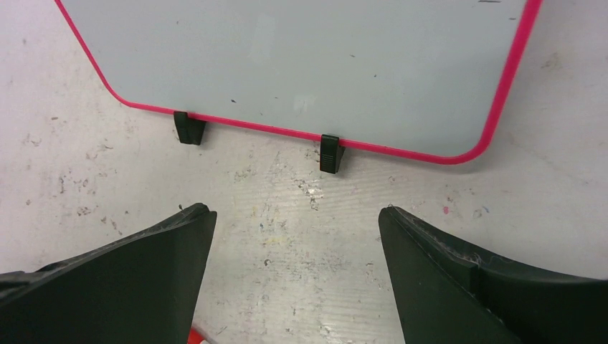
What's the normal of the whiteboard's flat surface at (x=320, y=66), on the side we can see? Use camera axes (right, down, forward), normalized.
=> (-0.41, 0.64, -0.65)
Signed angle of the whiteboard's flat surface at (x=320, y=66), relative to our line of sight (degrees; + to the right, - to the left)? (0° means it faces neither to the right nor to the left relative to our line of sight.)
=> -24
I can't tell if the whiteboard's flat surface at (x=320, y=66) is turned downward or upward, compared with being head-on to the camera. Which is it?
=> down
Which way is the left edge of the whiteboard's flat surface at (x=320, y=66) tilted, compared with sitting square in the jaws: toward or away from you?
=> away
